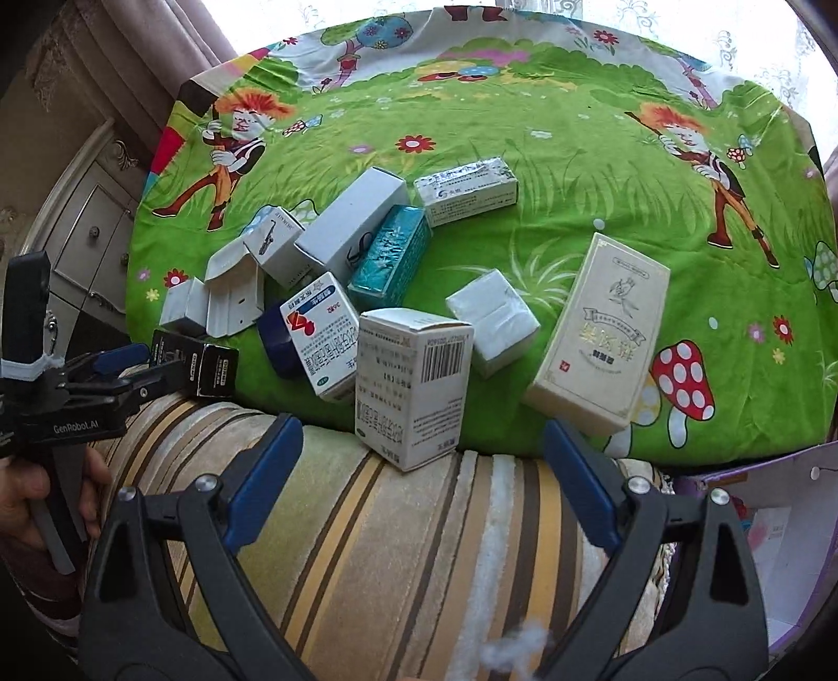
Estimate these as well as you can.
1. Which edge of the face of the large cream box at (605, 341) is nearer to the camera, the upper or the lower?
lower
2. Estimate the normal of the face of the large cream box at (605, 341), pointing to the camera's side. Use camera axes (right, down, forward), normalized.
x=-0.21, y=-0.33, z=-0.92
